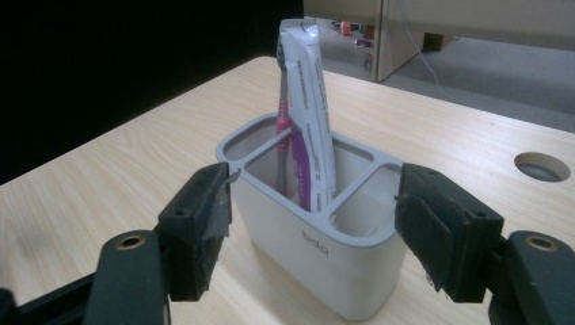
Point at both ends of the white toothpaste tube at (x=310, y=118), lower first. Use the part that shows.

(x=321, y=211) and (x=297, y=18)

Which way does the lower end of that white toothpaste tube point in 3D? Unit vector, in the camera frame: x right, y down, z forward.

[0.15, 0.92, 0.36]

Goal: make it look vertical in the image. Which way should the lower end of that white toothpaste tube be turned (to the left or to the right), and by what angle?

turn it 7° to the left

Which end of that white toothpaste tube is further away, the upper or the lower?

the lower end

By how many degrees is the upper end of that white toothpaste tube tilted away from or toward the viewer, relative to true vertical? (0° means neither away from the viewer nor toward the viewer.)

20° away from the viewer

